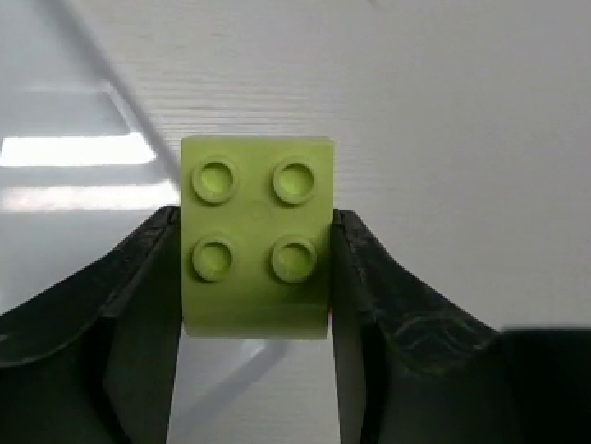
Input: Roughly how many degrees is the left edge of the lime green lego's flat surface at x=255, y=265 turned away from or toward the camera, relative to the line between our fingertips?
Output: 1 deg toward the camera
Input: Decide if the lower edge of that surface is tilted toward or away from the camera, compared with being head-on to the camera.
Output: away from the camera
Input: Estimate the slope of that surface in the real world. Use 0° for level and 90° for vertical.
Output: 23 deg
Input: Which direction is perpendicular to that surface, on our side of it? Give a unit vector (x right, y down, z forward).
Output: x=0.03, y=0.28, z=-0.96
